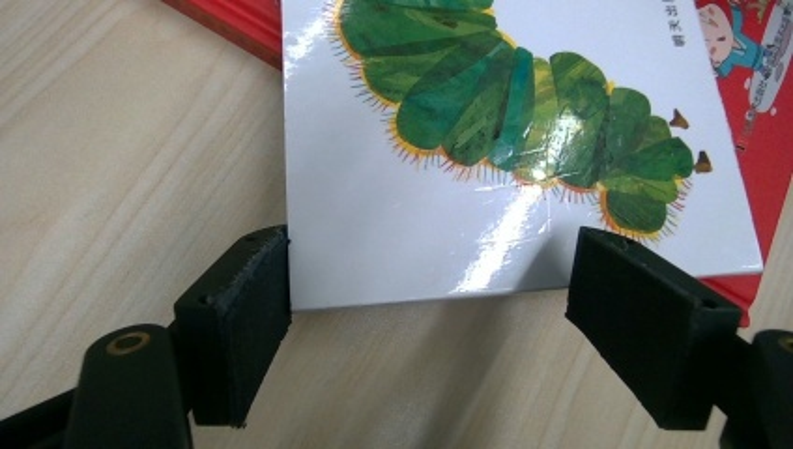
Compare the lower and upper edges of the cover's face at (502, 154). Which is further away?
the upper edge

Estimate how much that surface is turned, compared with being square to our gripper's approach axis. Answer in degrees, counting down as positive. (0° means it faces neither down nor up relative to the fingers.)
-28

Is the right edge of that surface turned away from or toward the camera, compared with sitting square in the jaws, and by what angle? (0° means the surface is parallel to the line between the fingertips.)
3 degrees away from the camera

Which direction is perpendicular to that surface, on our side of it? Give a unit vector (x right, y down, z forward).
x=0.05, y=-0.18, z=-0.98

